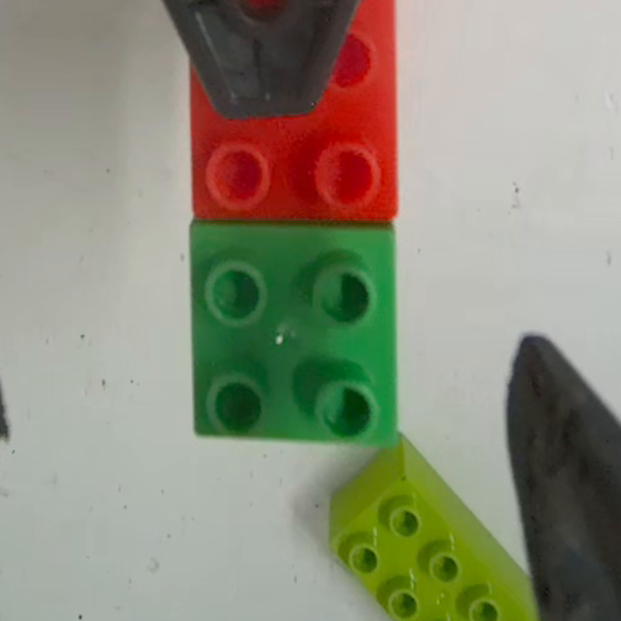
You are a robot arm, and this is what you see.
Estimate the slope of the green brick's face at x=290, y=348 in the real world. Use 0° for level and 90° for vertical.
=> 2°
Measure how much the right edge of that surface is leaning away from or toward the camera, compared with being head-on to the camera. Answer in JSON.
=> {"direction": "toward", "degrees": 6}
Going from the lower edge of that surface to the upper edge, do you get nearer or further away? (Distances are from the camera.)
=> Nearer
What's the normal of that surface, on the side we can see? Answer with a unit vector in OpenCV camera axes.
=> (-0.07, 0.41, -0.91)
